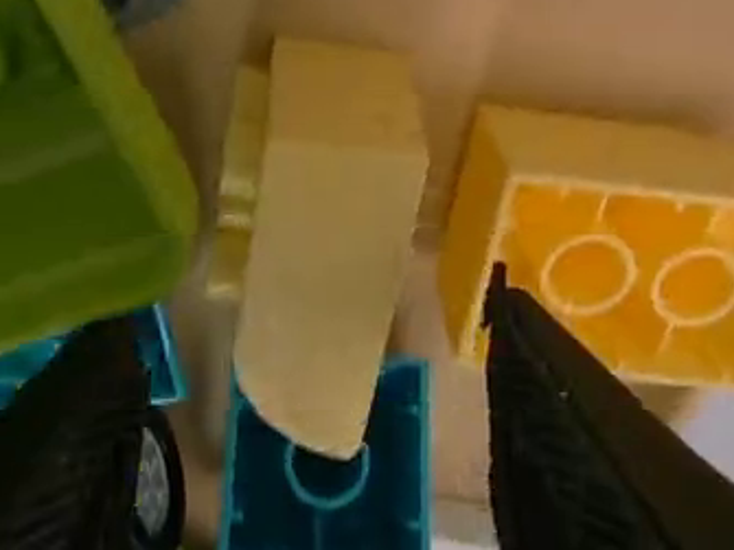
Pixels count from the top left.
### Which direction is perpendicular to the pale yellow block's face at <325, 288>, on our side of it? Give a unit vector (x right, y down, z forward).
(0.07, 0.60, -0.80)

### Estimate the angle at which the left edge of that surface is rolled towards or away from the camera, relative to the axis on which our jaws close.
Towards by 1 degree.

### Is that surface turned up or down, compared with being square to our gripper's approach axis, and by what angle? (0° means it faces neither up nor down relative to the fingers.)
Up by 5 degrees.

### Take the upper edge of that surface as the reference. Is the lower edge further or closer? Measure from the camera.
Further.

